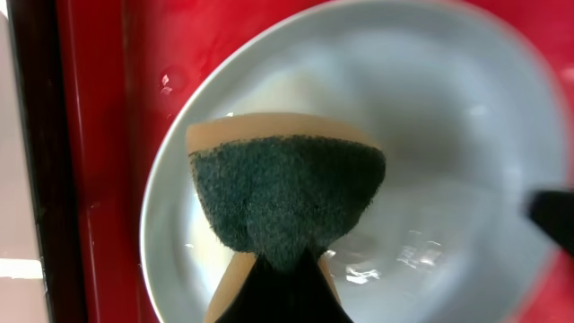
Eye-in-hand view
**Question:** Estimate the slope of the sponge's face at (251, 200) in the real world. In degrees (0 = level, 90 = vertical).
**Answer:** 15 deg

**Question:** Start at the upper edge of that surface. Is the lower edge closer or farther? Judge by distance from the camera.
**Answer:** farther

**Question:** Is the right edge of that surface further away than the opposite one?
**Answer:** no

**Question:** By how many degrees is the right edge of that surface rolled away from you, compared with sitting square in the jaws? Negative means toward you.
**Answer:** -4

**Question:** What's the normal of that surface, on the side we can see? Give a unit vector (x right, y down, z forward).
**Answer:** (-0.08, 0.20, -0.98)

